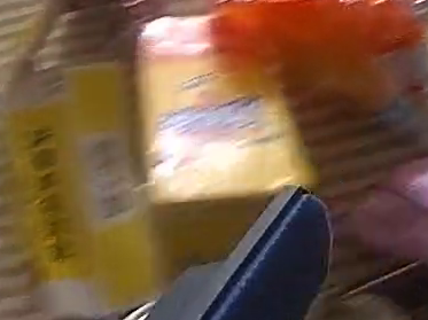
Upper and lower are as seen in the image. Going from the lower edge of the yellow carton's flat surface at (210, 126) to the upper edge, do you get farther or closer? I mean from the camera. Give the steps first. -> Normal (right, down, forward): x=-0.04, y=-0.80, z=-0.60
Result: Farther.
